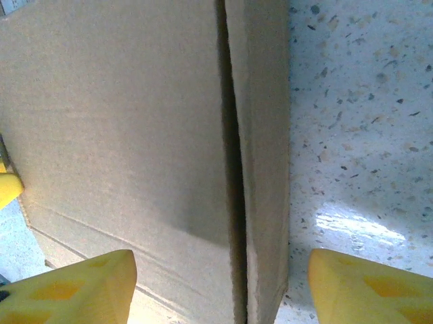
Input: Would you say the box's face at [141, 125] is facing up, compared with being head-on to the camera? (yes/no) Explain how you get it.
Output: Normal (right, down, forward): x=-0.56, y=0.31, z=-0.77
Result: No.
